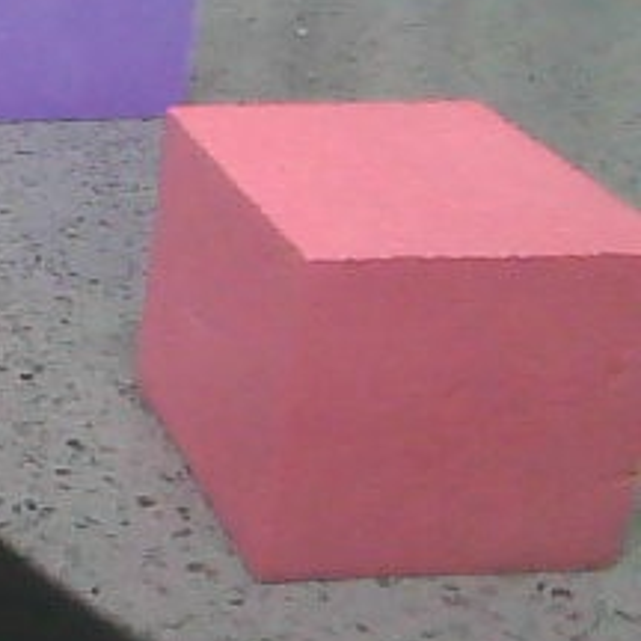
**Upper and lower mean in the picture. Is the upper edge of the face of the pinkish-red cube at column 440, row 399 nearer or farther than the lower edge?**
Nearer.

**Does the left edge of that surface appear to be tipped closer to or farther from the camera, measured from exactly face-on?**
Closer to the camera.

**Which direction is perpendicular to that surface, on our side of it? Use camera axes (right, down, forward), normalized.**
x=0.37, y=0.50, z=-0.78

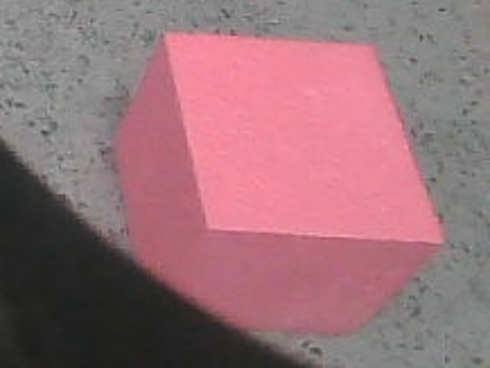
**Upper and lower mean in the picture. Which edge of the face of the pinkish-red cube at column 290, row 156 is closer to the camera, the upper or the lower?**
The lower edge.

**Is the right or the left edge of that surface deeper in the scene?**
The right edge.

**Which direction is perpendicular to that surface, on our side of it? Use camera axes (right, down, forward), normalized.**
x=0.32, y=-0.48, z=-0.82

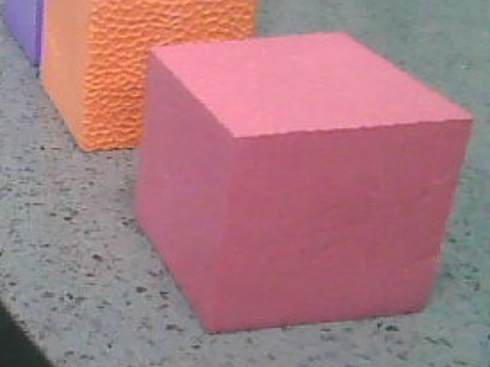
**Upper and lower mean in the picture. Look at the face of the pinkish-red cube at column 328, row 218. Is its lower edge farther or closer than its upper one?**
Farther.

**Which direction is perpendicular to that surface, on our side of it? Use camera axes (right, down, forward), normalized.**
x=0.38, y=0.50, z=-0.78

